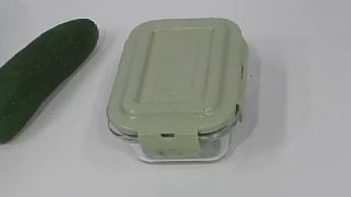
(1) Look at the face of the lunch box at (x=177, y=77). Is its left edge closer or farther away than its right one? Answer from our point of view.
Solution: Farther away.
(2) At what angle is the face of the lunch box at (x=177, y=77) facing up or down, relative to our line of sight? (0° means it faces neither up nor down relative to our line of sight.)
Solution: Up by 51°.
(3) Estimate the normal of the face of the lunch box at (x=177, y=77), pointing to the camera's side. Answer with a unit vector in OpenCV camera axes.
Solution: [-0.17, -0.75, -0.64]
